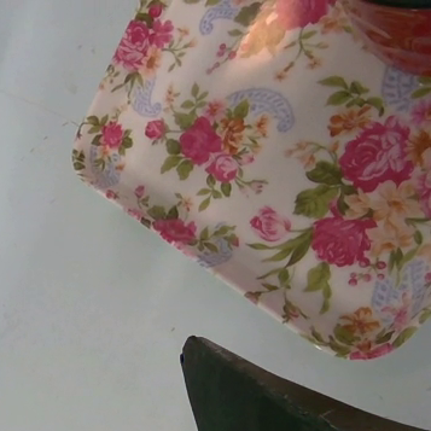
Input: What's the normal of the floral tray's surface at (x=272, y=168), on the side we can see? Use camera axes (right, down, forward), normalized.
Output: x=-0.37, y=-0.09, z=-0.92
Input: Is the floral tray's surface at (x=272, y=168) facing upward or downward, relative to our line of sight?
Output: up
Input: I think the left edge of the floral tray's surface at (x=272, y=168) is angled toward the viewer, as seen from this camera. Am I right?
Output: nope
